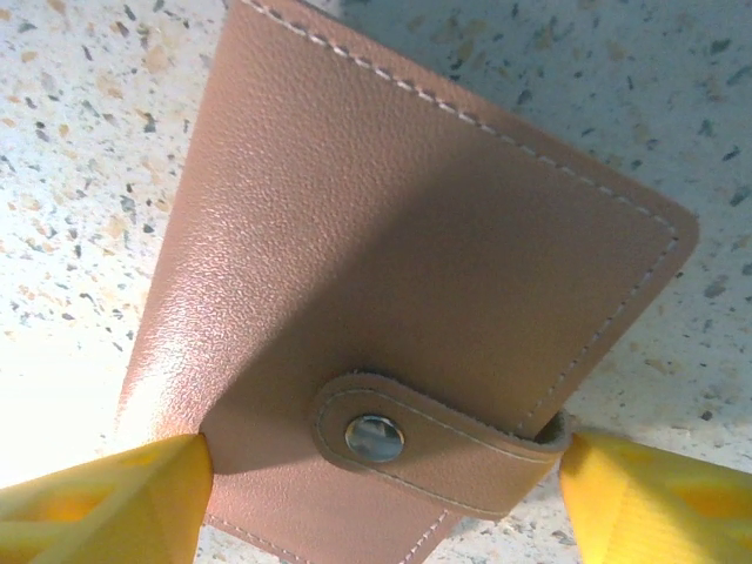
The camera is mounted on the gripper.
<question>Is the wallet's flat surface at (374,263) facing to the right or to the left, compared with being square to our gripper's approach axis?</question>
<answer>left</answer>
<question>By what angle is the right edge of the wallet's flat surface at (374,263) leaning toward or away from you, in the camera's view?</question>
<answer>toward by 9°</answer>
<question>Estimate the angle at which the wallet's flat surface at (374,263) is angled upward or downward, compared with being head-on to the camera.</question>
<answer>down by 21°</answer>
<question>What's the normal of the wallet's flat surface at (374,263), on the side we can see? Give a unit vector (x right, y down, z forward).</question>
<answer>x=-0.15, y=0.38, z=-0.91</answer>
